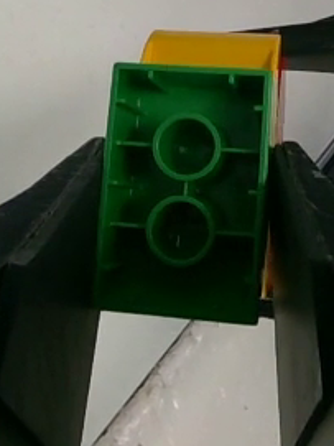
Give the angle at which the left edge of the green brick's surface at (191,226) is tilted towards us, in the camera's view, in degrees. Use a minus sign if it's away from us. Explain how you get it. Normal (right, down, forward): (-0.07, -0.05, -1.00)
Result: -2
